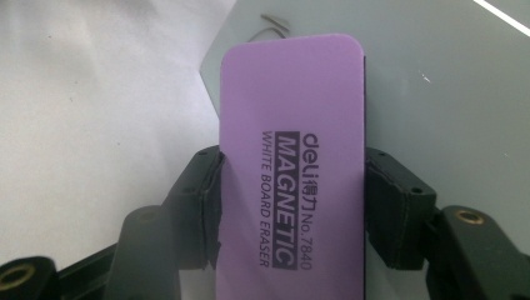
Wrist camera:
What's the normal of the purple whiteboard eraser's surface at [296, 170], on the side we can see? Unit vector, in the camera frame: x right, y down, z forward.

x=-0.23, y=-0.10, z=-0.97

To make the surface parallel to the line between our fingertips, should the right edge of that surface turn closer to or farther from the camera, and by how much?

turn it farther from the camera by 14 degrees

